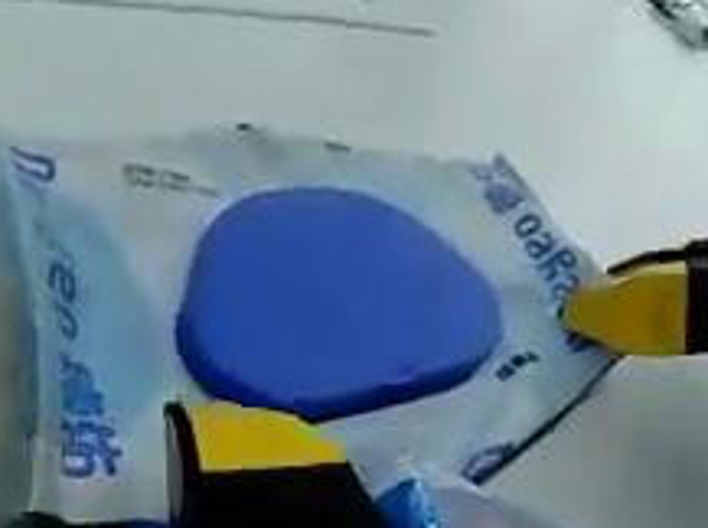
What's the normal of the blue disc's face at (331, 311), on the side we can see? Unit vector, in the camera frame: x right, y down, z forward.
(0.48, -0.60, -0.64)
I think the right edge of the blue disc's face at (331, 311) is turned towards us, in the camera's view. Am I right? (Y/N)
N
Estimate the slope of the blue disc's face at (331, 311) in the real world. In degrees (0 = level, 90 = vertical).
4 deg.
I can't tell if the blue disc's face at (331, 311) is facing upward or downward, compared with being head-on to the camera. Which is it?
Up.
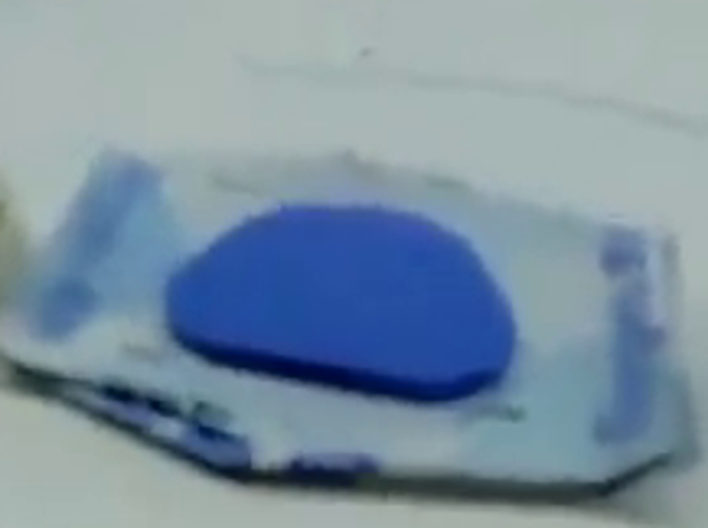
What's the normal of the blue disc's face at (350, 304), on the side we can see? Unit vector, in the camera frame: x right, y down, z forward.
(-0.07, -0.71, -0.70)
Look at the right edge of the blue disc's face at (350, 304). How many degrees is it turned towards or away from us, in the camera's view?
Towards by 6 deg.
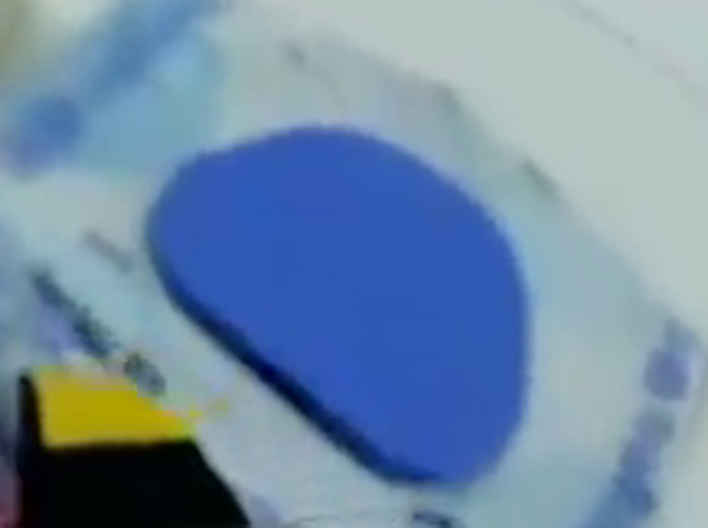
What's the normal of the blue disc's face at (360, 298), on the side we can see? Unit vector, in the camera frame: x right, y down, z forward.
(0.27, -0.44, -0.85)
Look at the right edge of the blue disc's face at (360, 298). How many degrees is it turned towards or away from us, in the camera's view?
Away by 18 deg.
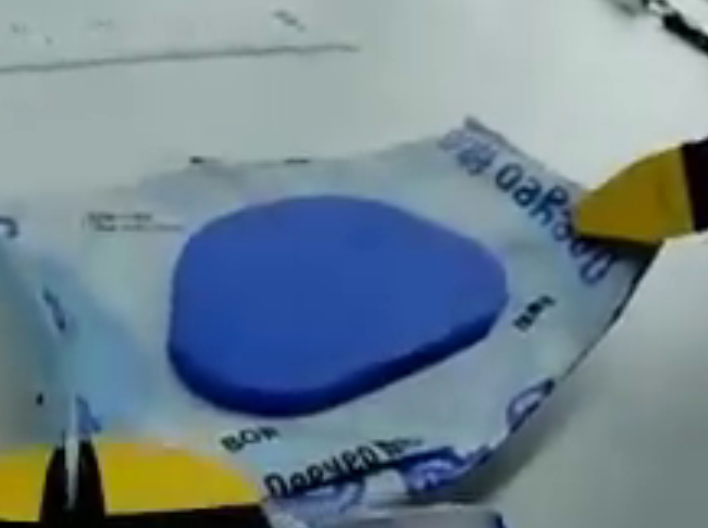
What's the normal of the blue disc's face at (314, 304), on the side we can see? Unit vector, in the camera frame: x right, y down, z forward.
(0.35, -0.70, -0.63)
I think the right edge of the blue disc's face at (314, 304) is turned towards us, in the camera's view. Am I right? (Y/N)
N
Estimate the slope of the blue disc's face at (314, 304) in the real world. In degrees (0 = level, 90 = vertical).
2 deg.
